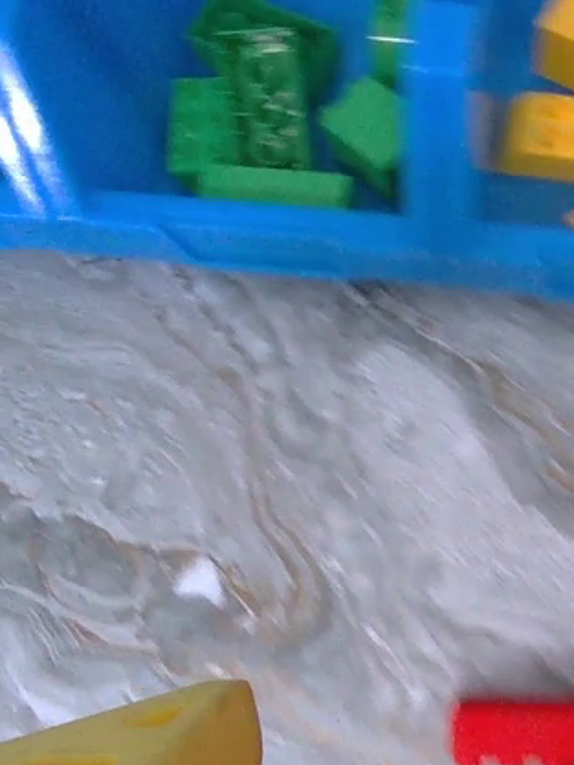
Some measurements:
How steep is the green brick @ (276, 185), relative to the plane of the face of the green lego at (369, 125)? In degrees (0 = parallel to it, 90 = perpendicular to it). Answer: 1°
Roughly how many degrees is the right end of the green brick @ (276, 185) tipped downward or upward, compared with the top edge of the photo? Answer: down by 5°
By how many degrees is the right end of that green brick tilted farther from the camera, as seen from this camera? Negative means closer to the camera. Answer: -22
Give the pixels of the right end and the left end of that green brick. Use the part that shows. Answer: (352, 192) and (196, 178)
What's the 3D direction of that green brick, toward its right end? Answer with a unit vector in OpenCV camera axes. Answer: x=0.93, y=0.10, z=-0.36
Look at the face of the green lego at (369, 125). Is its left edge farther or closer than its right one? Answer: farther
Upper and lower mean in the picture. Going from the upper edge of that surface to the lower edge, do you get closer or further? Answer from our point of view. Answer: closer
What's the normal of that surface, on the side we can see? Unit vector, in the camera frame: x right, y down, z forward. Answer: x=-0.31, y=-0.29, z=-0.91
